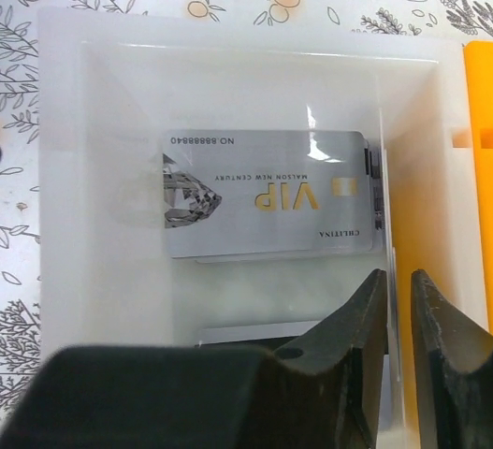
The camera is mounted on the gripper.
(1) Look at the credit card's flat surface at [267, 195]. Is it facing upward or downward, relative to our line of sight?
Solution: Upward.
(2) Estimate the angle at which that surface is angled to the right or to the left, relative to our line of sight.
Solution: To the left by 1°.
